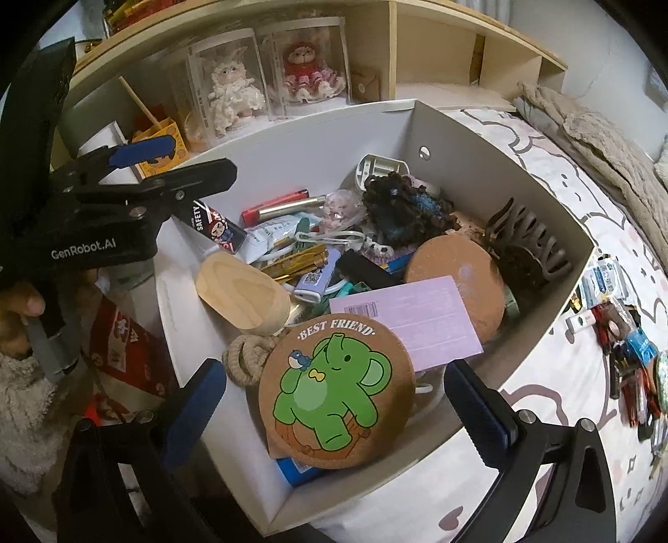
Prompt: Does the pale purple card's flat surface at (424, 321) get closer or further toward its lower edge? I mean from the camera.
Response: Closer

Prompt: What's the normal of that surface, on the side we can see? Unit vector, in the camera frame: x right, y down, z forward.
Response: [-0.13, -0.60, -0.79]

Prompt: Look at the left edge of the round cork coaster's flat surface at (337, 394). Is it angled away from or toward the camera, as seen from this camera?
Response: Away

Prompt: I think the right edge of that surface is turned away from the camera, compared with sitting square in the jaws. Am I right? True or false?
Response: False

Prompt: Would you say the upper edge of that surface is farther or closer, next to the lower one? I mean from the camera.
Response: Farther

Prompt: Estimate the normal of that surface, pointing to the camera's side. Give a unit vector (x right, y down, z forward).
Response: [-0.32, -0.61, -0.73]

